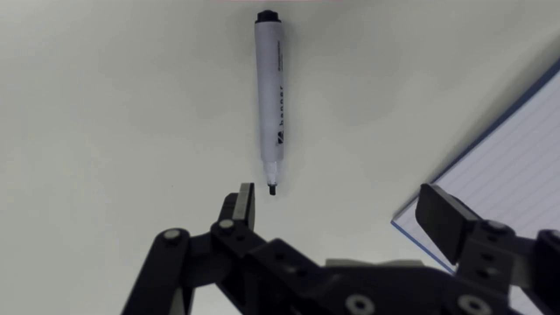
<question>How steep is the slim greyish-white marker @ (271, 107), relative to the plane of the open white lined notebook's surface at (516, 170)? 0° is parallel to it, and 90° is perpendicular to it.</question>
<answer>2°</answer>
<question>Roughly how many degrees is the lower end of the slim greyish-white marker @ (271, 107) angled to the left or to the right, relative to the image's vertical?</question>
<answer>1° right</answer>
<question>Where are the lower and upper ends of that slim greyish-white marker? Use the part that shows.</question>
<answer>(273, 194) and (268, 10)</answer>
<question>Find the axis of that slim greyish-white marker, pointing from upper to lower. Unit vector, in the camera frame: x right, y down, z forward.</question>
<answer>x=0.02, y=0.96, z=0.26</answer>
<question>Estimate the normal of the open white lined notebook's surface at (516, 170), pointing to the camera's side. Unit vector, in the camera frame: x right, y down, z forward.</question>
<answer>x=-0.10, y=0.22, z=-0.97</answer>
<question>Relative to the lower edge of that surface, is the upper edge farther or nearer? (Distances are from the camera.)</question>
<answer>nearer</answer>
